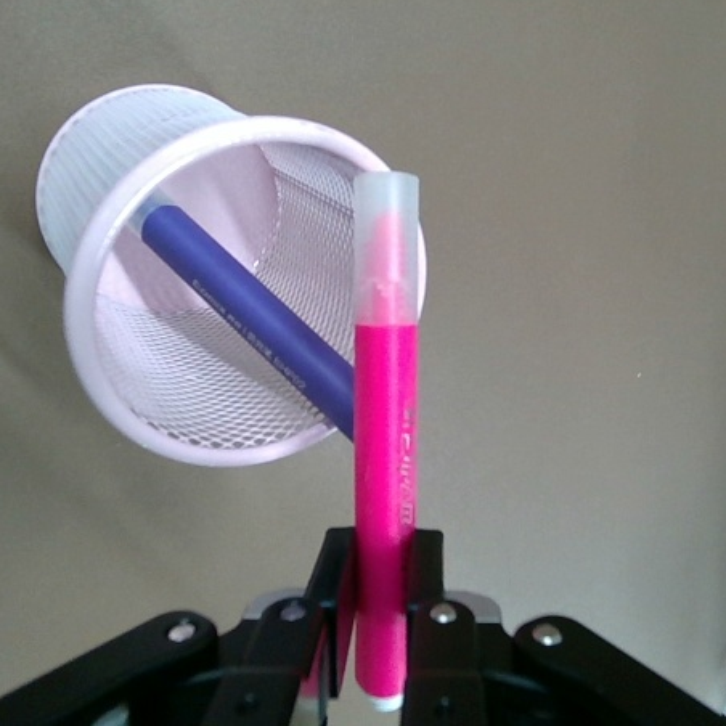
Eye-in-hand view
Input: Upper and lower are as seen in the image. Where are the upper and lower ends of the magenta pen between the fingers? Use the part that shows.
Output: <387, 173> and <382, 710>
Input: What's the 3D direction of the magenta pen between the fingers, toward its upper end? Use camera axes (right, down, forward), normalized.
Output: x=0.01, y=-0.99, z=-0.11
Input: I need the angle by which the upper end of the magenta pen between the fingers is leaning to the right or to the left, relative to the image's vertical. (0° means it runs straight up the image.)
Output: 1° right
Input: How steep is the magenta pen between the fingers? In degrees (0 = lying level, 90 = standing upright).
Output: 20°
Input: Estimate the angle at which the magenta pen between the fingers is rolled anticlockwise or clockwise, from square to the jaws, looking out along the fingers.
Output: 2° clockwise
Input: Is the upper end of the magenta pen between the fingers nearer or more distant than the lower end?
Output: Nearer
